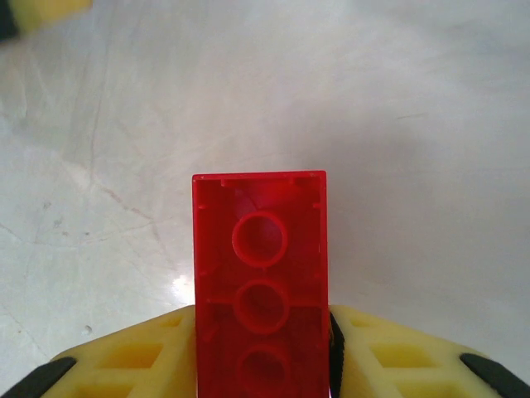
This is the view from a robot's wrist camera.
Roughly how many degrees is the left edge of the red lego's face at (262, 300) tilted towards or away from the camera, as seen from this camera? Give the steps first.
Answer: Normal (right, down, forward): (-0.11, -0.09, -0.99)
Result: 7° away.
